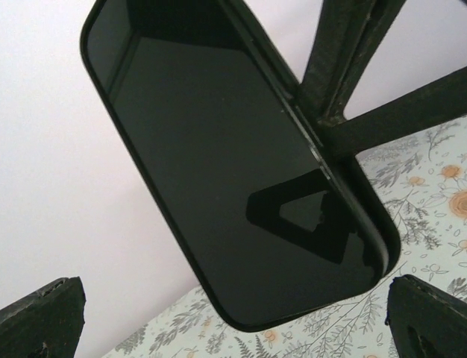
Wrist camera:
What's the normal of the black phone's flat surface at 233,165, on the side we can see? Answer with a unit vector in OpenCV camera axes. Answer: [-0.54, 0.20, -0.82]
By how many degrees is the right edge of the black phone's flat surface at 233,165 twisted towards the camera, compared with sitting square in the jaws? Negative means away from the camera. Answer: 32
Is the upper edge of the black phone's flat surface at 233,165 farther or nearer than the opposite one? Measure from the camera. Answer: Nearer
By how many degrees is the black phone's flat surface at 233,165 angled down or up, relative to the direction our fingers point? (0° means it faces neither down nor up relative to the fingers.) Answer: 12° up
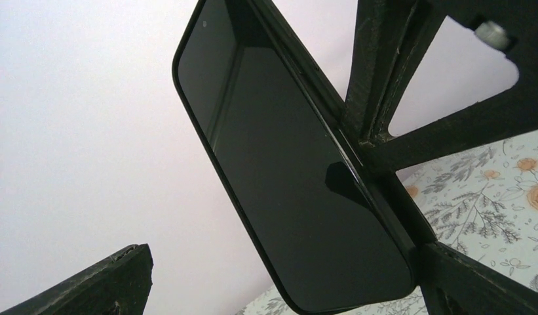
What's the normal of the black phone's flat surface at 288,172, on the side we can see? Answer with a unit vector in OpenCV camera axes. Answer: [-0.70, 0.22, -0.68]
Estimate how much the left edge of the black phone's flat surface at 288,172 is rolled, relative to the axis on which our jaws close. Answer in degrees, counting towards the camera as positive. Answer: -42
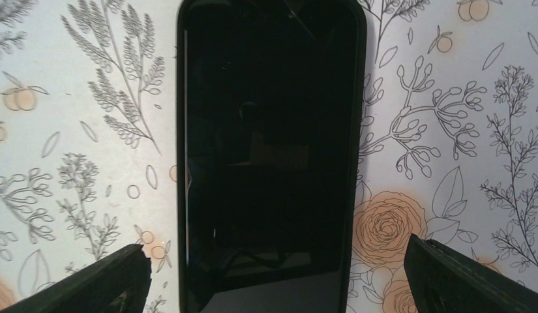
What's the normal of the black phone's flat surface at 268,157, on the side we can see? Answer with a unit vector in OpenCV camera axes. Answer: [0.00, 0.16, -0.99]
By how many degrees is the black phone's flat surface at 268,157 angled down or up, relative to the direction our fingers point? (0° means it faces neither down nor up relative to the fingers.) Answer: 16° up
